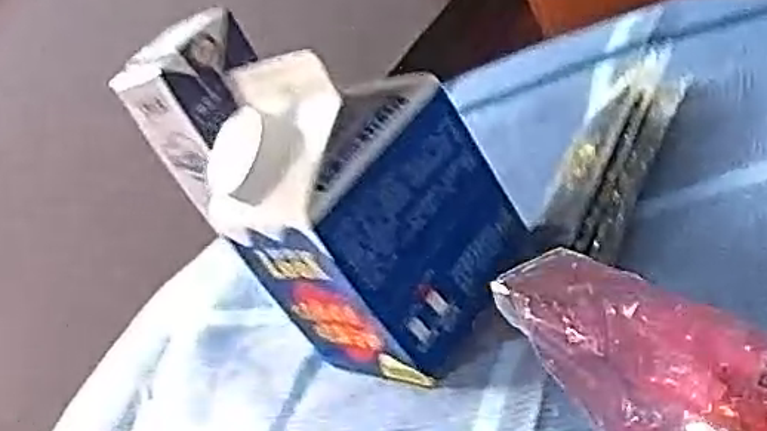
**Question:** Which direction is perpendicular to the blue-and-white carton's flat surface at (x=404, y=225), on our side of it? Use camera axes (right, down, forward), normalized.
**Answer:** x=0.57, y=0.01, z=-0.82

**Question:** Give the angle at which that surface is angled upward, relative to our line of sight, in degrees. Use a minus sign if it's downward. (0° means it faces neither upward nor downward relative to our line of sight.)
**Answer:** -2

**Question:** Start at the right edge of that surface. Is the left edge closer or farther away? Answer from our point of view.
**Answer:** closer

